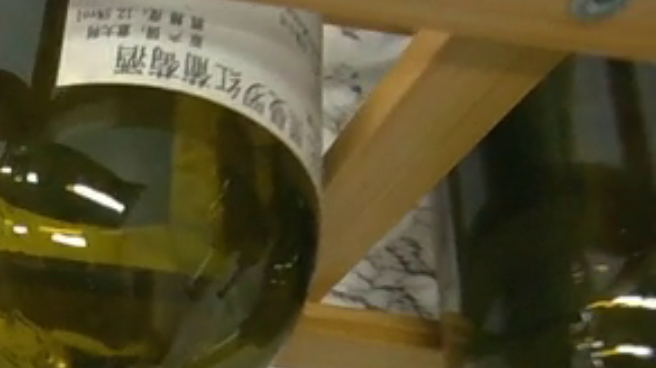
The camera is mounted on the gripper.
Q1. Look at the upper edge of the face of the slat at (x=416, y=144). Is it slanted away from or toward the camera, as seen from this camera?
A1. Toward the camera

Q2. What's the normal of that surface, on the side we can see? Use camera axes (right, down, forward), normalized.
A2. x=0.03, y=0.78, z=-0.63

